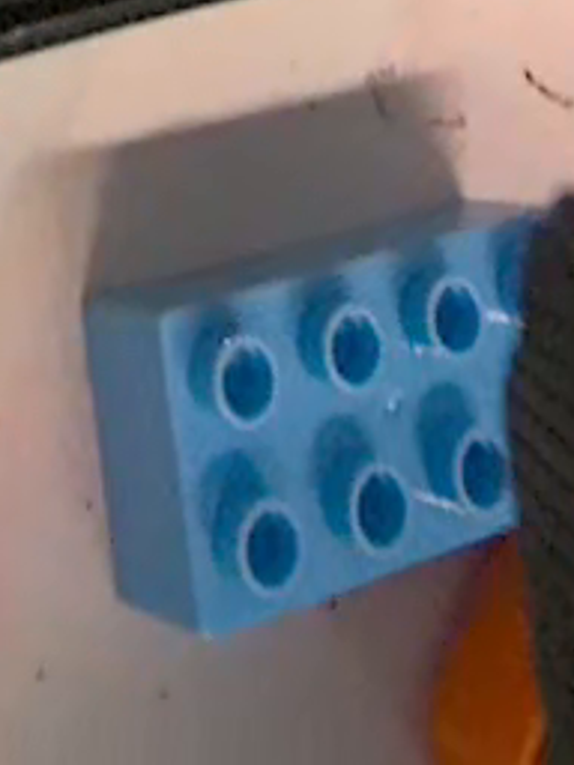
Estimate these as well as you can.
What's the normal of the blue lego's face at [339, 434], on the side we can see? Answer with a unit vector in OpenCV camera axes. [0.54, 0.04, -0.84]
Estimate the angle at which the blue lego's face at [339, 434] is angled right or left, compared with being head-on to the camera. 34 degrees right
